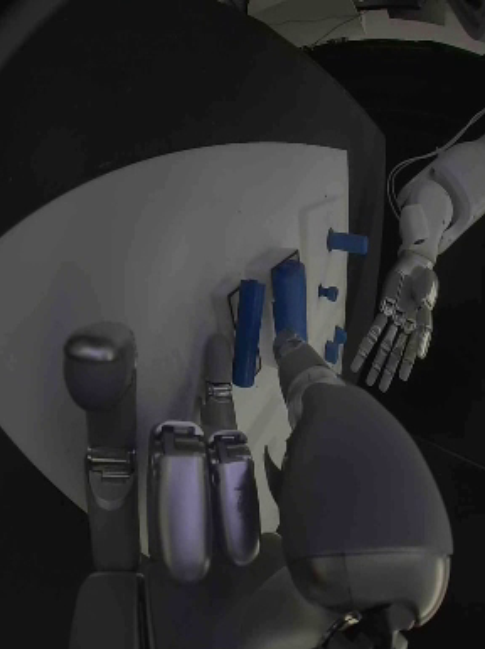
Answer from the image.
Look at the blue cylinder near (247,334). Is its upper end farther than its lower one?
No

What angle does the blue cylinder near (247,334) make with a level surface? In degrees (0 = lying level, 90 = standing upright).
6 degrees

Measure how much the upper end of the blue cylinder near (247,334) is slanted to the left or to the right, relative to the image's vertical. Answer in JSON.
{"direction": "right", "degrees": 6}

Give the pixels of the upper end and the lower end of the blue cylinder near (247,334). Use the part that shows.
(253,280) and (241,387)

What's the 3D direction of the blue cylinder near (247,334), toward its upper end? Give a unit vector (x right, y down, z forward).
[0.12, -0.96, -0.24]

